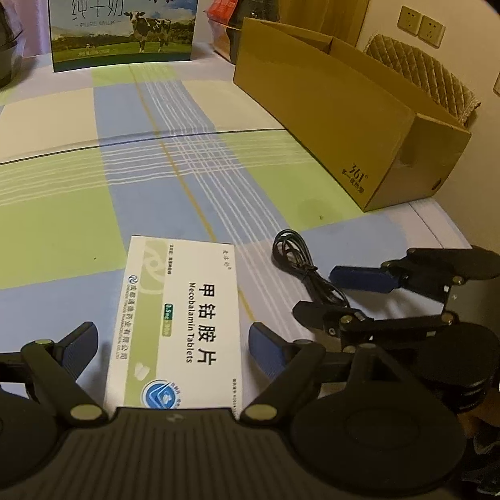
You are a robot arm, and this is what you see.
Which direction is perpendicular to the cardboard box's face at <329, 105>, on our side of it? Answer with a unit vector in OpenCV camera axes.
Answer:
(-0.86, 0.22, -0.45)
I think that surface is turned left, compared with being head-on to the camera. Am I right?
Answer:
Yes
